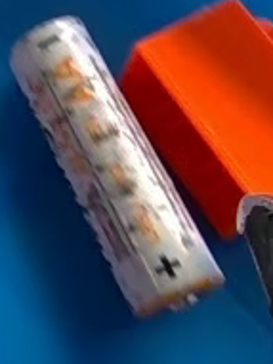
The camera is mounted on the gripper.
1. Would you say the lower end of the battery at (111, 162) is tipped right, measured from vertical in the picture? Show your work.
Ends: lower (182, 307); upper (42, 24)
Result: Yes
